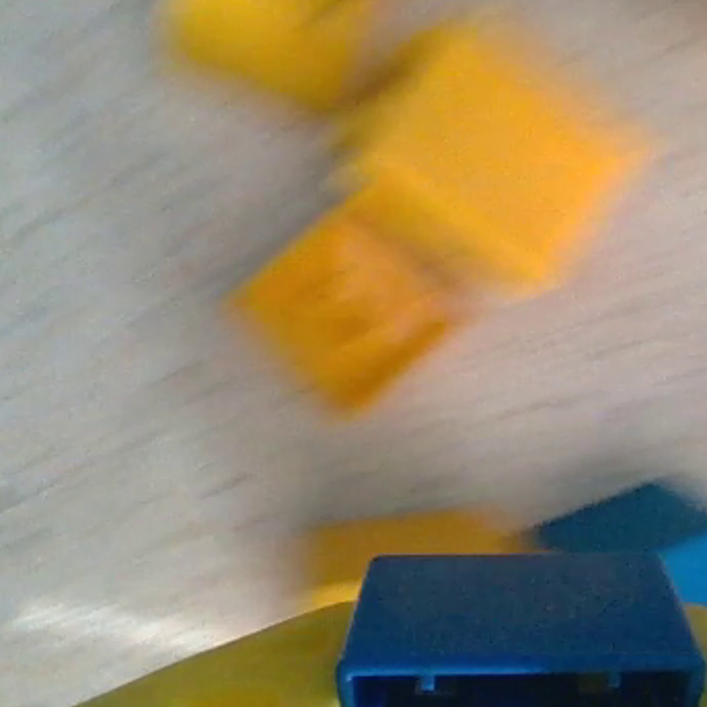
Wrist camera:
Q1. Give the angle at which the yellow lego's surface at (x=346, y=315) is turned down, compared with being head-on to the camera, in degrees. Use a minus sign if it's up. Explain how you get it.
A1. Normal (right, down, forward): x=0.07, y=0.09, z=-0.99
Result: 2

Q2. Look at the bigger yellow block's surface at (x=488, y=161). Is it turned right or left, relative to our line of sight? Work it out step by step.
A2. Normal (right, down, forward): x=0.09, y=0.14, z=-0.99
Result: right

